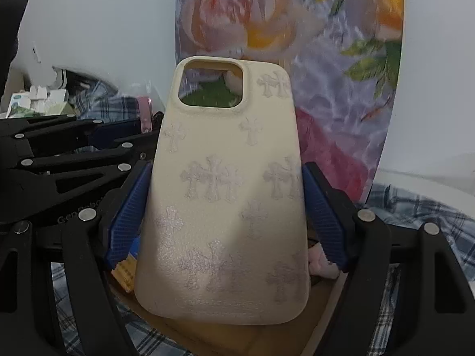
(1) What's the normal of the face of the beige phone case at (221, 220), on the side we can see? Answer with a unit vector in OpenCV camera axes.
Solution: [0.06, -0.42, -0.90]
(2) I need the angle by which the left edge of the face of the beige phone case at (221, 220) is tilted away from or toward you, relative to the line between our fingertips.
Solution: toward by 1 deg
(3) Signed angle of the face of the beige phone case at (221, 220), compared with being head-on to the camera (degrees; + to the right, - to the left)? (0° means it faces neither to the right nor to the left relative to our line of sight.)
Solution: 1
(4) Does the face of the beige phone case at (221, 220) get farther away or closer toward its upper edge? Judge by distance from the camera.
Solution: farther away
